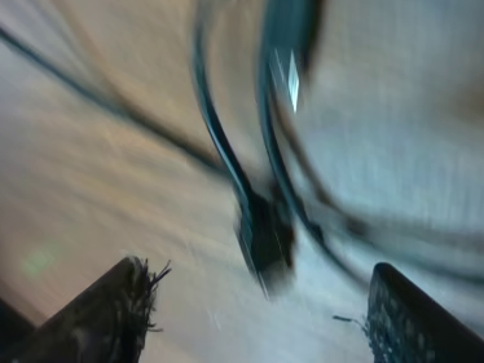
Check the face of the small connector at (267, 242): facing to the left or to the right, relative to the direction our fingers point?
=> Left
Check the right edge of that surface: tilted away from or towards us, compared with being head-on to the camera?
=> Towards
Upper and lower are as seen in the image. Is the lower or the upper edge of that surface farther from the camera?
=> Lower
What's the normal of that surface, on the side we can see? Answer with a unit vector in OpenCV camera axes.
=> [-0.50, 0.43, -0.75]
